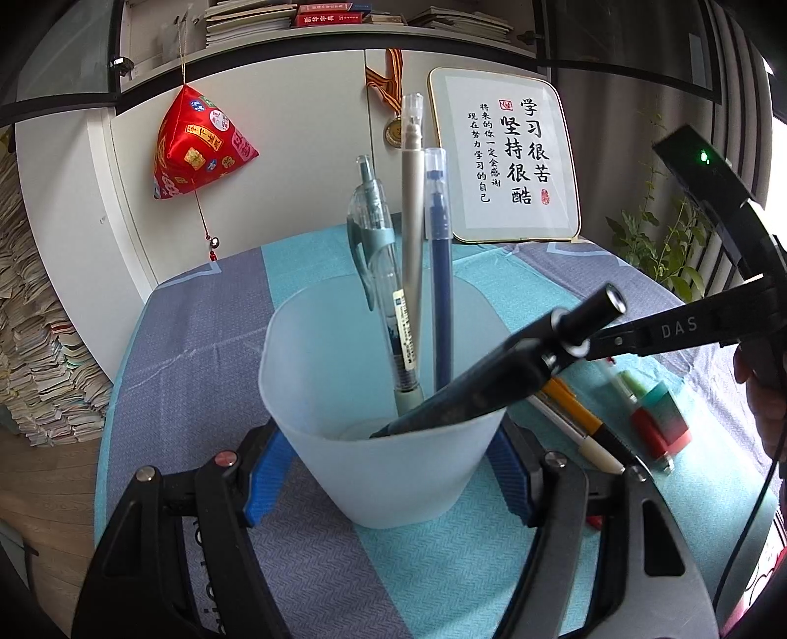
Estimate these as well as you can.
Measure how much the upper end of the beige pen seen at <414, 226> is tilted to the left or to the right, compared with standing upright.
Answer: right by 1 degree
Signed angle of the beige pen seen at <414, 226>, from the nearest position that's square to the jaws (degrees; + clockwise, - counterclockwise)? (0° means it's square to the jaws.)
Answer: -2
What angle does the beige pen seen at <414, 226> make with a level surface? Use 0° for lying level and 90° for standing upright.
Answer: 74 degrees
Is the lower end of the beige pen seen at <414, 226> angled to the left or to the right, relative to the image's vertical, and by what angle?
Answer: 0 degrees
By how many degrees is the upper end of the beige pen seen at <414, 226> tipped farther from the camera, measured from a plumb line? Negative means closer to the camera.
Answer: 16
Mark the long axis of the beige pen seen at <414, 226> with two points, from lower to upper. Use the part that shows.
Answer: <413, 362> and <411, 93>
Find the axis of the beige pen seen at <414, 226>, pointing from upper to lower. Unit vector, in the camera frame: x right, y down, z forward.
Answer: [0.02, 0.92, 0.38]
